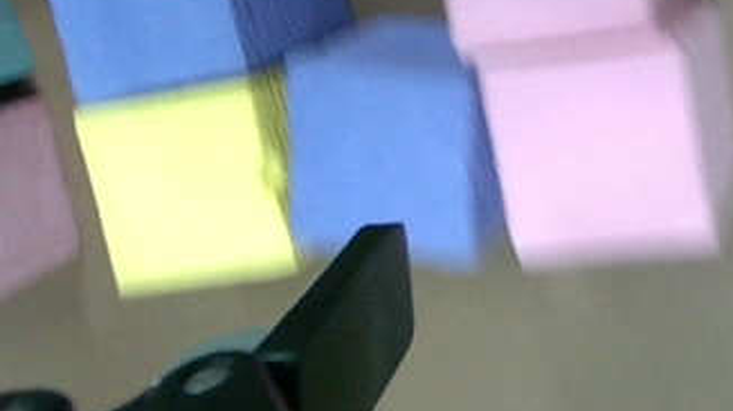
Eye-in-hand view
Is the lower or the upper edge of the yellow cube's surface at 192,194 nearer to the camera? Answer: Upper
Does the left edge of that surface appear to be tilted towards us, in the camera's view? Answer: No
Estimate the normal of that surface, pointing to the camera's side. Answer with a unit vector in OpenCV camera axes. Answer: (-0.46, 0.36, -0.81)
